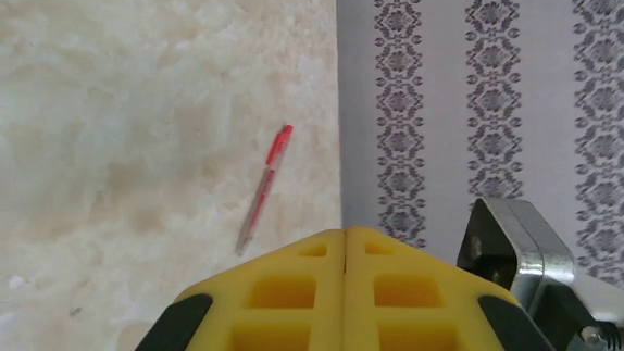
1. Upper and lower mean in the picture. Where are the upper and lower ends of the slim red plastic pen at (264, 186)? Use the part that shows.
(288, 124) and (238, 253)
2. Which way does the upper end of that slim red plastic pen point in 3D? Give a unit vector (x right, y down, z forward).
[0.28, -0.88, 0.38]
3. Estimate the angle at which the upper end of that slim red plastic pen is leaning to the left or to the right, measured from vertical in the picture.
21° right
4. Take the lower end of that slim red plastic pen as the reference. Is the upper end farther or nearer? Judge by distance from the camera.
Farther
